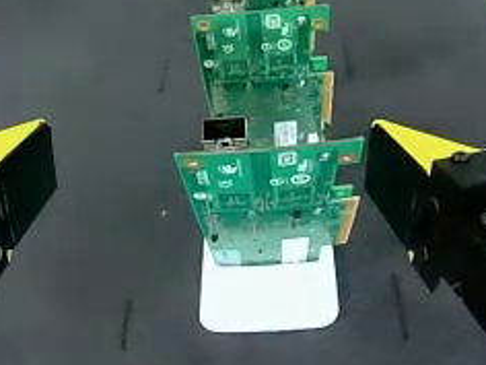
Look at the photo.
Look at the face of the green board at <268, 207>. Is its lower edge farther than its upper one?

Yes

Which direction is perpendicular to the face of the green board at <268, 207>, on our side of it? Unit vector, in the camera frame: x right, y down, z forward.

x=0.00, y=0.86, z=-0.51

